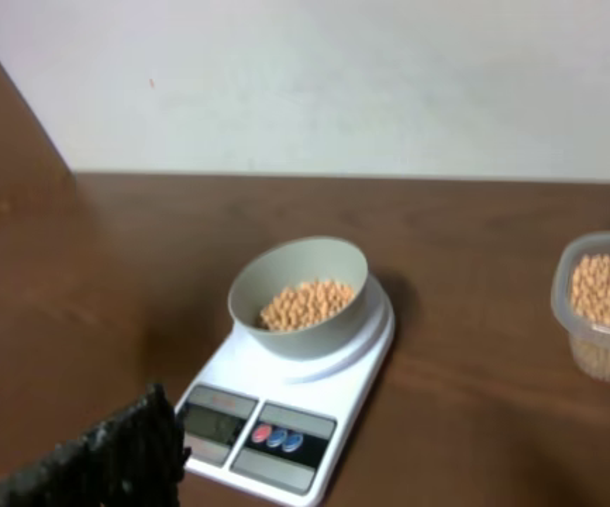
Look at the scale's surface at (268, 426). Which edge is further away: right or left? The left edge.
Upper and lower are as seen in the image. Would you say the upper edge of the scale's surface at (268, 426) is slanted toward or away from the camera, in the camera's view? Away from the camera.
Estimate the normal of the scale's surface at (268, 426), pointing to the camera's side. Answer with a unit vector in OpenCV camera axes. x=-0.32, y=-0.71, z=-0.62
